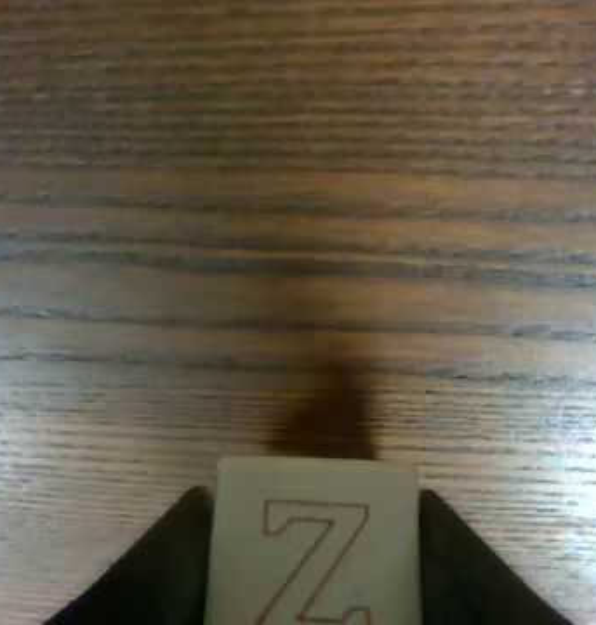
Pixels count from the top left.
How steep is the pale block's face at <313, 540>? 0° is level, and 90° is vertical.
48 deg
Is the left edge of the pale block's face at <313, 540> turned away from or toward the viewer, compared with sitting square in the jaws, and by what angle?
0 deg
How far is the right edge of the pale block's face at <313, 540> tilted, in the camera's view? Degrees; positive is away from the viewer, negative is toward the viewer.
0
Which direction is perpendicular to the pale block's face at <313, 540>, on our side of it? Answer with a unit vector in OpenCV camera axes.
[-0.02, -0.47, -0.88]
